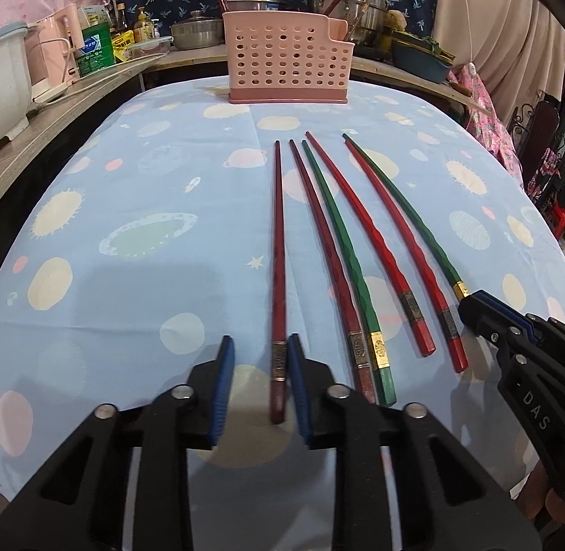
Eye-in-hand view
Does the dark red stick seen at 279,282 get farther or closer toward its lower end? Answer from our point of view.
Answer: Closer.
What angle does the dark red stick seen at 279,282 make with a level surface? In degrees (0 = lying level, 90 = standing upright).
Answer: 0°.
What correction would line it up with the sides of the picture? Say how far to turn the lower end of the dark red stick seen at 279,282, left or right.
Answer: 0°.
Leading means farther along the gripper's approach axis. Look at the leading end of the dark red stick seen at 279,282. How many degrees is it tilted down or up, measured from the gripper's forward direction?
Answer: Up by 41°.
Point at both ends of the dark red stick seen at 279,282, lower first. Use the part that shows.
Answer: 277,424 and 277,140
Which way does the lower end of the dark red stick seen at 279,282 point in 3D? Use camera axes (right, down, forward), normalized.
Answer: [0.01, 0.84, -0.55]
